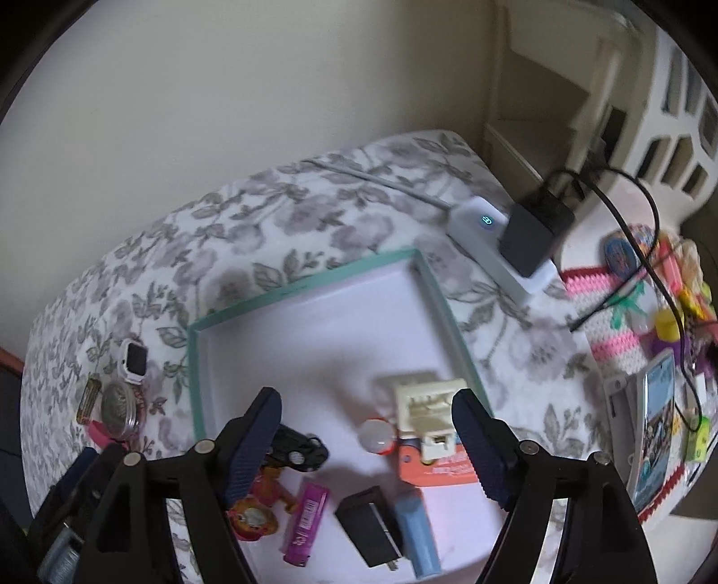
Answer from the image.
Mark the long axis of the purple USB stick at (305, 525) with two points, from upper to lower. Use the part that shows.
(318, 485) and (291, 564)
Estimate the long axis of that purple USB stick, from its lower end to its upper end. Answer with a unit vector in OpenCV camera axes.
x=0.30, y=-0.86, z=0.42
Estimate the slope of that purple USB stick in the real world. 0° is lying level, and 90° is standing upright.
0°
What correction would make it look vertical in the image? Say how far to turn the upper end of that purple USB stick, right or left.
turn it 19° left
